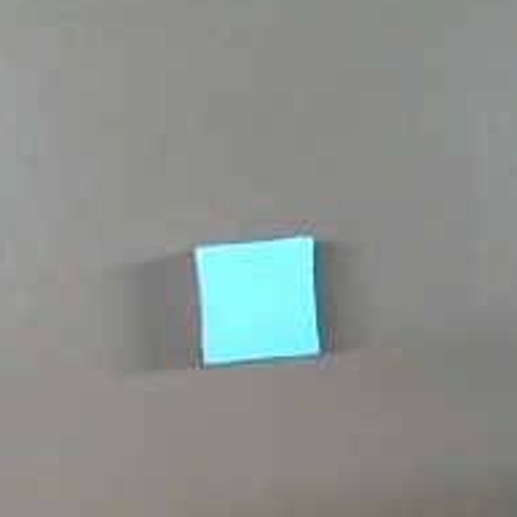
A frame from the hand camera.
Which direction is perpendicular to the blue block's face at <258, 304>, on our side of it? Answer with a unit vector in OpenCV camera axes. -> (0.11, 0.02, -0.99)
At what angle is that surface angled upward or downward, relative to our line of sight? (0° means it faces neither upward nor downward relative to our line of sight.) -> 3 deg down
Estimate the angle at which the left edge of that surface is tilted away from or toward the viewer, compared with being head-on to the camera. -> 7 deg toward
